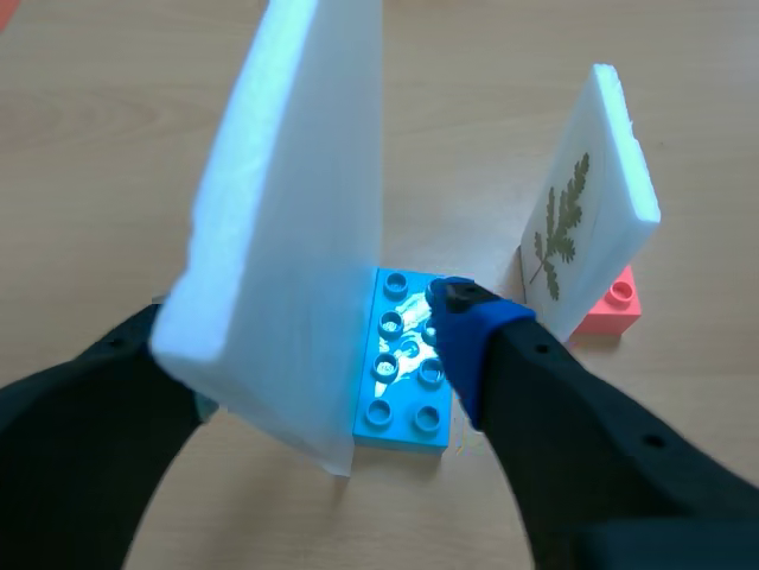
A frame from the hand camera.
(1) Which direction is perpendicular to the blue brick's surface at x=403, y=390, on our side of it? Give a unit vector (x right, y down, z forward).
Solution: (-0.04, -0.45, -0.89)
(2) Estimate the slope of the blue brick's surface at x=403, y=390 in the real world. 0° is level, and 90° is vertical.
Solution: 0°
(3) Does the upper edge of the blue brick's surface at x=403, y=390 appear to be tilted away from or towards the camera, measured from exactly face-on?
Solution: Away from the camera
